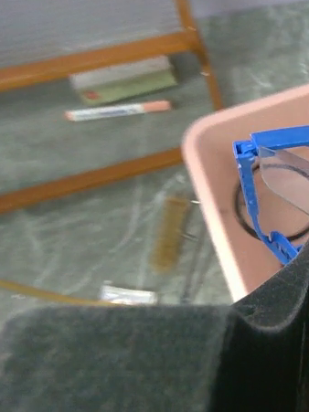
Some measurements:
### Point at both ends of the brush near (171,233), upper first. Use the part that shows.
(179,195) and (162,272)

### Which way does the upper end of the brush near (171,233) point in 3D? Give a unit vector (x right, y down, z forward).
x=0.19, y=-0.94, z=0.29

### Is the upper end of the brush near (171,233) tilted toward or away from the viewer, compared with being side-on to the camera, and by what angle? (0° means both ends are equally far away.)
away by 14 degrees

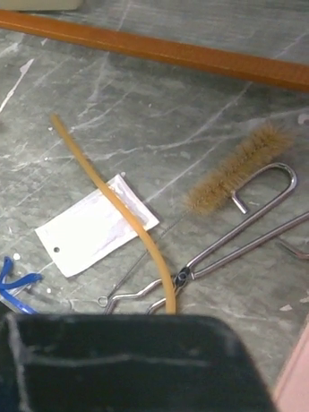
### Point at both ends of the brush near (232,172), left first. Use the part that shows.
(191,211) and (280,129)

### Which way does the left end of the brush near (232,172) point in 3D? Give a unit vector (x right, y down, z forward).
x=-0.67, y=0.72, z=-0.20

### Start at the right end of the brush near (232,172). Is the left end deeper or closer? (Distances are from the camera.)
closer

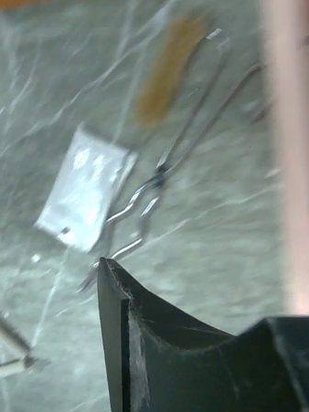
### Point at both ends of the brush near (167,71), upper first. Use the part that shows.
(193,10) and (143,126)

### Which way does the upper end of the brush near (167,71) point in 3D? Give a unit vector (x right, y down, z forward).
x=0.41, y=-0.91, z=-0.10

